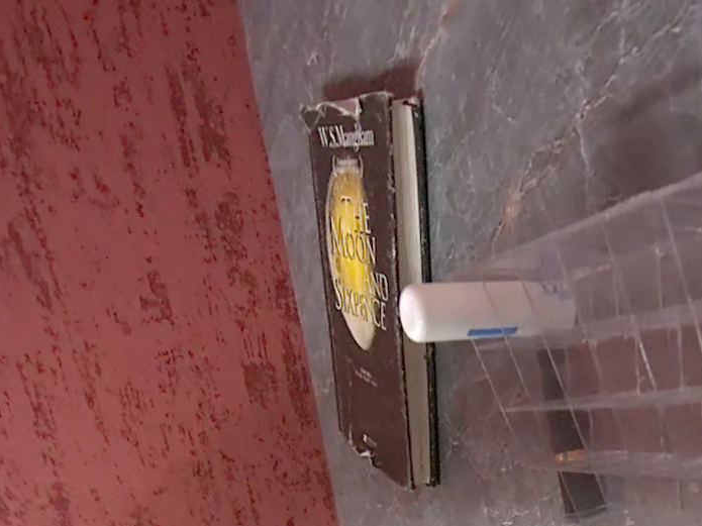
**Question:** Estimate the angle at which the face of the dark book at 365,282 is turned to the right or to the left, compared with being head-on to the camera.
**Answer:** 70° left.

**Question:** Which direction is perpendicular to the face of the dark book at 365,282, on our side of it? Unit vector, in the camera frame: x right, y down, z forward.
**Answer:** (-0.95, 0.06, -0.32)

